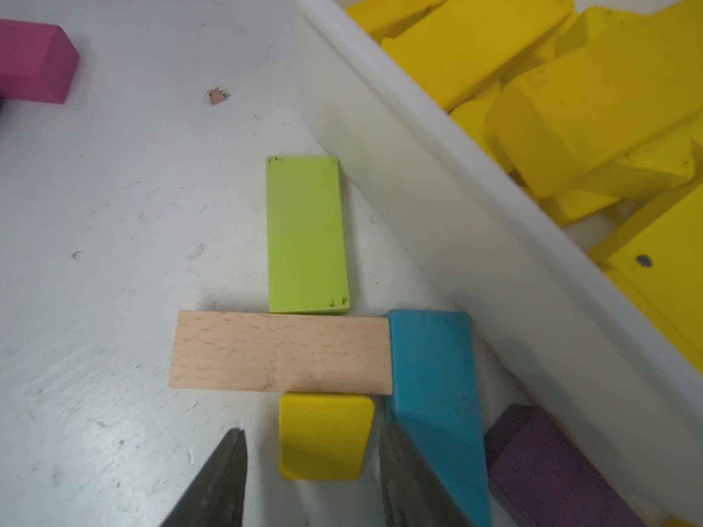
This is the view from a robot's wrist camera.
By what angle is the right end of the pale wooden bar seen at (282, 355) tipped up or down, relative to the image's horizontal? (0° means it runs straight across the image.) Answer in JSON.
{"direction": "down", "degrees": 2}
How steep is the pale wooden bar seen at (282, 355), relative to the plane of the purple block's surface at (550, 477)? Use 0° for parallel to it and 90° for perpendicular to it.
1 degree
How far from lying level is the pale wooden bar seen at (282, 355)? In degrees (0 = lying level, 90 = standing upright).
1 degree
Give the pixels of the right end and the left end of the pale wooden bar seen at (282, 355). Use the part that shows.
(392, 359) and (172, 352)
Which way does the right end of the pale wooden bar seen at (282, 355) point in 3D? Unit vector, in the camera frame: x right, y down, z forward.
(0.97, 0.03, 0.22)
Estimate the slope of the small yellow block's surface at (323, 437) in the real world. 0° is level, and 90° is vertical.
34 degrees
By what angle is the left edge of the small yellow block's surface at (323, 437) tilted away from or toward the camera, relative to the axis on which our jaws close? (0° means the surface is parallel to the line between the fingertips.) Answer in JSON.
{"direction": "none", "degrees": 0}
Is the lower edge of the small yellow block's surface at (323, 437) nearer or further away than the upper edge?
further away
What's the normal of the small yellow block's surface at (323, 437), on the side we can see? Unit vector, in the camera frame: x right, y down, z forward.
(0.18, 0.28, -0.94)
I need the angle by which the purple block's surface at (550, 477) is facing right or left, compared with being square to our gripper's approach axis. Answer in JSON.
{"direction": "right", "degrees": 2}
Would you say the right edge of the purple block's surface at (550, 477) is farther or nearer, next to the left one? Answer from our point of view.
farther
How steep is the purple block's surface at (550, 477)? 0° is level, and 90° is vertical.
2 degrees
